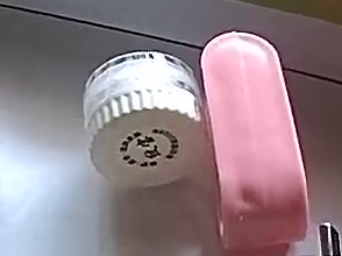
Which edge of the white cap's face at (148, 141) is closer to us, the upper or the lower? The upper edge.
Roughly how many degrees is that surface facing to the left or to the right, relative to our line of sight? 7° to the right.
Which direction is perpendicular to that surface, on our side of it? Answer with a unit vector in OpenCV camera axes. (0.11, 0.70, -0.71)
